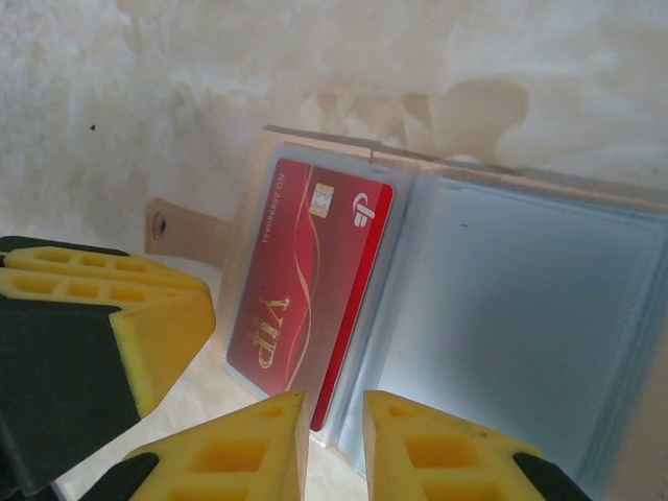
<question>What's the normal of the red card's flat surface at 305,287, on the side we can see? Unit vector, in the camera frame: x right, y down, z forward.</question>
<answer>x=-0.62, y=-0.07, z=-0.78</answer>
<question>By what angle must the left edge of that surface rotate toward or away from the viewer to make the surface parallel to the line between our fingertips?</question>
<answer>turn it 38° toward the viewer</answer>
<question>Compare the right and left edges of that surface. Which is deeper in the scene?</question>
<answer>left</answer>
